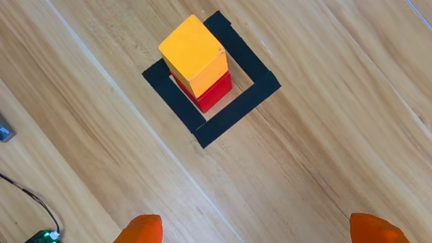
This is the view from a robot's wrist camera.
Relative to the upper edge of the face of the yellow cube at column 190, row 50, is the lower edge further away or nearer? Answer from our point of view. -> nearer
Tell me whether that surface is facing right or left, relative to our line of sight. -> left
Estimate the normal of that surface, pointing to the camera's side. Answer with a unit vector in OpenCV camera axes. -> x=-0.09, y=-0.20, z=-0.98
